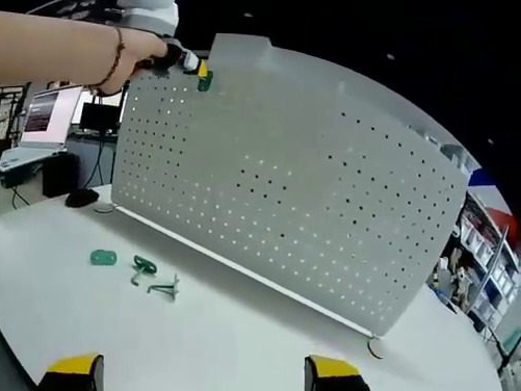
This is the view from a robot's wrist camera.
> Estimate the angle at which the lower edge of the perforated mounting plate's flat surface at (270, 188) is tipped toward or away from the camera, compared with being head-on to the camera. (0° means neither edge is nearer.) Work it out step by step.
Normal (right, down, forward): (-0.24, 0.12, -0.96)
Result: away by 5 deg
